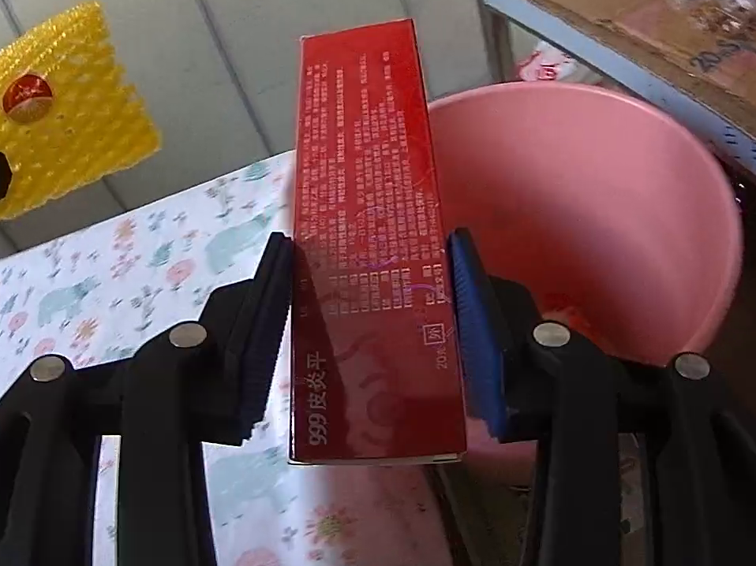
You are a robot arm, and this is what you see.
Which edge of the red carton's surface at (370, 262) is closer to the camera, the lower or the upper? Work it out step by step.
Normal (right, down, forward): [-0.15, -0.31, -0.94]
Result: Lower.
